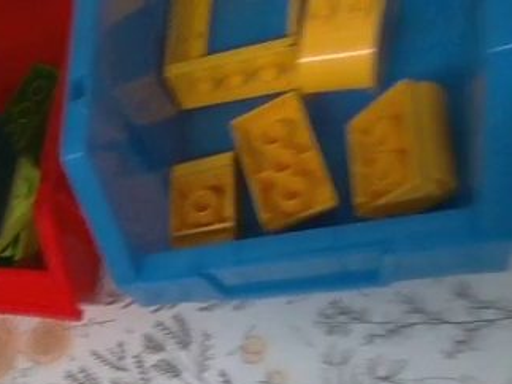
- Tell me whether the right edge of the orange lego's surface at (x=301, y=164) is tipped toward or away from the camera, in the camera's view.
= Toward.
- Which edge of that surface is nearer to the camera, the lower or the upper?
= The lower edge.
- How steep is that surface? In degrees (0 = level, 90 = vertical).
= 5°.
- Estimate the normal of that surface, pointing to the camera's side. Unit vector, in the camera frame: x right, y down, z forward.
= x=-0.30, y=-0.38, z=-0.88
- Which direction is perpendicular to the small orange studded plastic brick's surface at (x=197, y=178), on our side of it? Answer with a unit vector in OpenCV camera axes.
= x=-0.24, y=-0.40, z=-0.88
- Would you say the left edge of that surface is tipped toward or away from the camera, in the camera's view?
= Away.
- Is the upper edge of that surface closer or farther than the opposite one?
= Farther.
